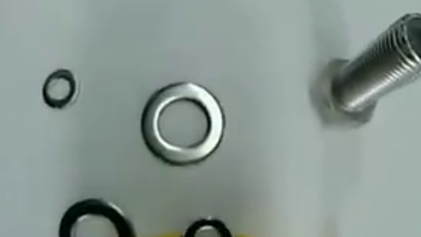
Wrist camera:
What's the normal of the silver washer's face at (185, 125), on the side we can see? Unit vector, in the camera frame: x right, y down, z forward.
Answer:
[0.03, -0.19, -0.98]
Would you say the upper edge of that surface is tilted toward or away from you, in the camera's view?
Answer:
Away
